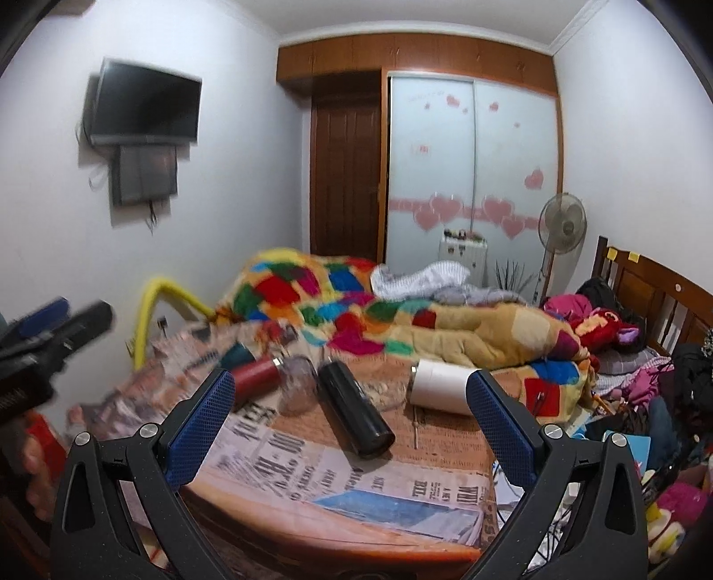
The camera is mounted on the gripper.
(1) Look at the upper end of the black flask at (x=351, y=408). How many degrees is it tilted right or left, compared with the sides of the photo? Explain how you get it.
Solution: Ends: upper (x=322, y=360); lower (x=381, y=455)
Result: Left by 32°
